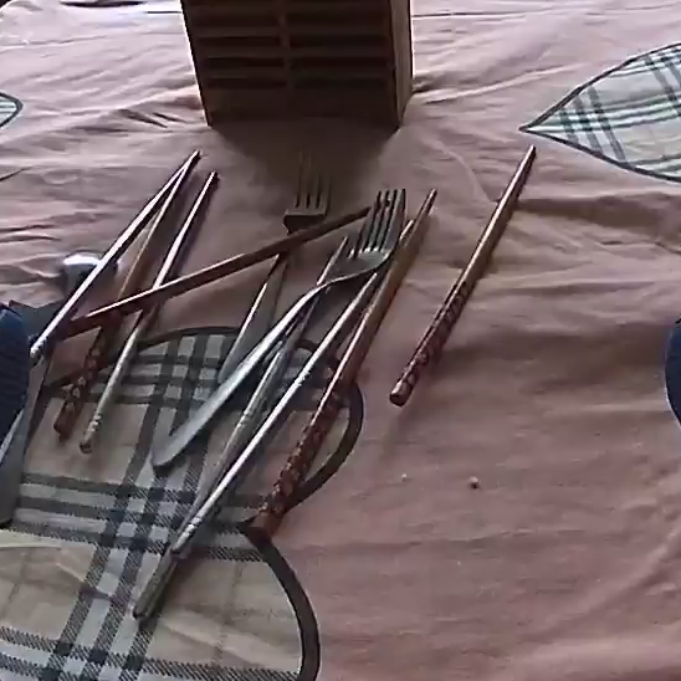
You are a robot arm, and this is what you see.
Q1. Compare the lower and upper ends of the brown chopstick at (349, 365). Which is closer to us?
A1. the lower end

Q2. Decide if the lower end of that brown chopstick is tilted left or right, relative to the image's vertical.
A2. left

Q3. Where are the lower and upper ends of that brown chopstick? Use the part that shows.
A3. (259, 536) and (435, 191)

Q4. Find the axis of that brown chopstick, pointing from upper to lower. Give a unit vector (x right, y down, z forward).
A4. [-0.35, 0.67, -0.65]

